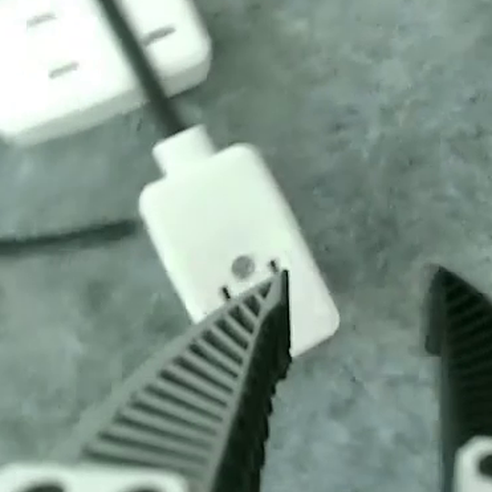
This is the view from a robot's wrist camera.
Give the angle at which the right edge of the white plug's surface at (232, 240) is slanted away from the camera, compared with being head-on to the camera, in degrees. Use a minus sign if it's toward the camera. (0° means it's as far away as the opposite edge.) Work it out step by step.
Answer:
Normal (right, down, forward): x=0.10, y=0.05, z=-0.99
Result: 4
